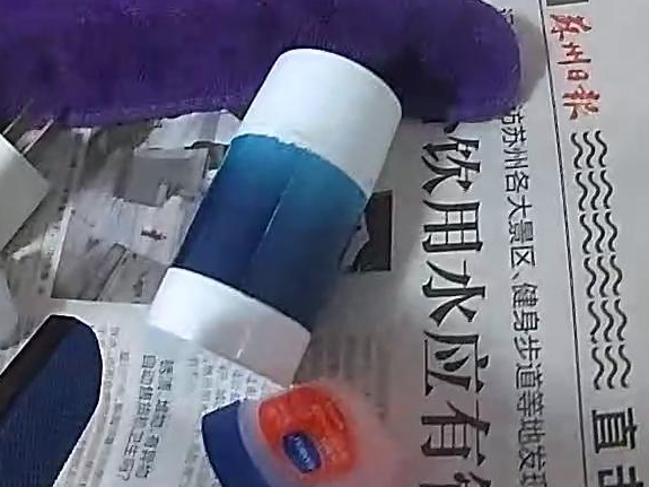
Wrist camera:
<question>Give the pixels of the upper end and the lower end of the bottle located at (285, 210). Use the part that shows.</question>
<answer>(353, 62) and (220, 359)</answer>
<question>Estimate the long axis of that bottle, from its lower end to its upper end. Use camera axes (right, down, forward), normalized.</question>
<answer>x=0.37, y=-0.89, z=0.28</answer>
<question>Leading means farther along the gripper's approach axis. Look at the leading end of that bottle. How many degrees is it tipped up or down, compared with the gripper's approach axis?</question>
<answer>up by 46°</answer>
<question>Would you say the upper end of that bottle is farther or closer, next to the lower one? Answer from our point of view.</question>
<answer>farther</answer>
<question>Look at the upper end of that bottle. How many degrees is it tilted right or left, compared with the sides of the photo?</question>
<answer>right by 24°</answer>
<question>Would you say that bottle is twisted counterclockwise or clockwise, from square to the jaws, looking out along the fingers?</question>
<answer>clockwise</answer>
